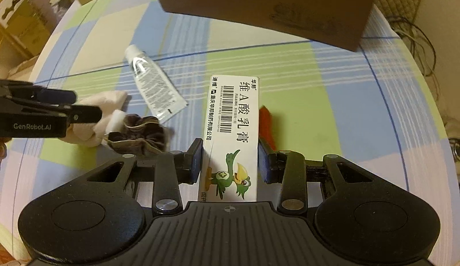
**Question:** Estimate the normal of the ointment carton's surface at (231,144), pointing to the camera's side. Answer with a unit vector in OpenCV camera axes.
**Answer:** x=-0.01, y=-0.28, z=-0.96

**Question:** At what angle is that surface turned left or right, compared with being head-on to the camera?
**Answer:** 0 degrees

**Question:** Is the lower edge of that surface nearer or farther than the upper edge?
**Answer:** nearer

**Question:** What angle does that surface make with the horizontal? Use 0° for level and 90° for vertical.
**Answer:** 10 degrees

